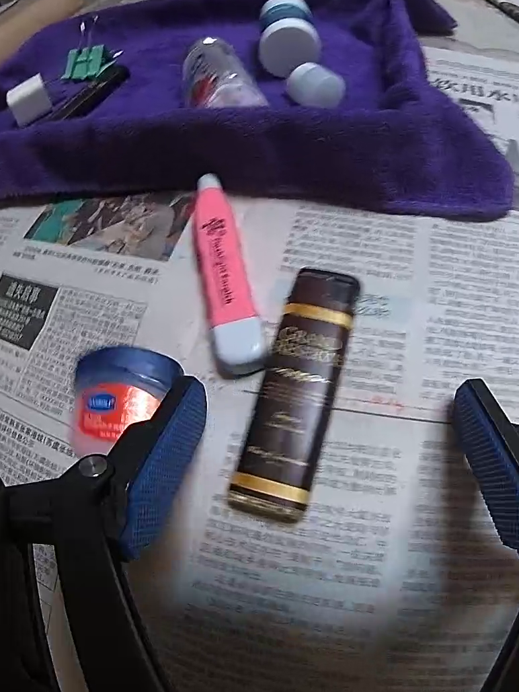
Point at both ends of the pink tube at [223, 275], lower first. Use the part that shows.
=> [245, 375] and [205, 174]
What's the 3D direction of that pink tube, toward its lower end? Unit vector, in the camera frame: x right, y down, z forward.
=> [0.22, 0.87, -0.44]
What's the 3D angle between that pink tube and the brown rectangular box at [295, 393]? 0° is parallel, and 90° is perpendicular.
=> 30 deg
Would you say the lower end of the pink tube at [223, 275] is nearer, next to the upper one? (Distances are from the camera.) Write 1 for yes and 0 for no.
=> 1
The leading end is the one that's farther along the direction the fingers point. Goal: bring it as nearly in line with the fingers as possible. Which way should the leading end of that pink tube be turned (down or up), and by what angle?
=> Turn it 41 deg down
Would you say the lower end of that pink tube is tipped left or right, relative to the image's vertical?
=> Right
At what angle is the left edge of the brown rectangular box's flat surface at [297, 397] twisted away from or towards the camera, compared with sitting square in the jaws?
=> 2 deg towards
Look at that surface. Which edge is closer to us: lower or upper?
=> Lower
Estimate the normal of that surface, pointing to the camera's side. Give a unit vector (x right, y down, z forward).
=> [-0.11, -0.42, -0.90]
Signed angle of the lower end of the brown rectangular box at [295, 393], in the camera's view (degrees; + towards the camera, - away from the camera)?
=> 19
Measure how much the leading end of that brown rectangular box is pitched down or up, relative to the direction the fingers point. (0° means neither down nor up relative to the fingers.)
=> 41 deg up
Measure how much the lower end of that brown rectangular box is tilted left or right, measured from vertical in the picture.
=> 15 deg left
